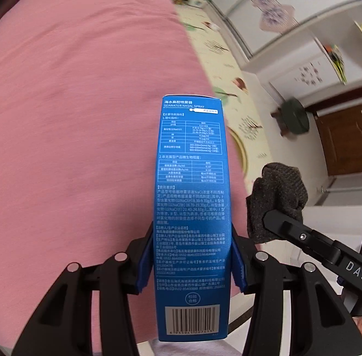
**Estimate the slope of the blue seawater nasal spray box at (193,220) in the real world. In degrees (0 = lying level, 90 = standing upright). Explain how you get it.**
Ends: lower (191,342); upper (194,95)
Axis, upper to lower (right, down, forward): (-0.03, 0.97, -0.25)
Up: (0.41, -0.13, -0.90)
Result: 5 degrees

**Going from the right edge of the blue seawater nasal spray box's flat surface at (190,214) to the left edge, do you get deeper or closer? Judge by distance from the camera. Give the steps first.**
Normal (right, down, forward): (0.09, -0.24, -0.97)
Result: Closer

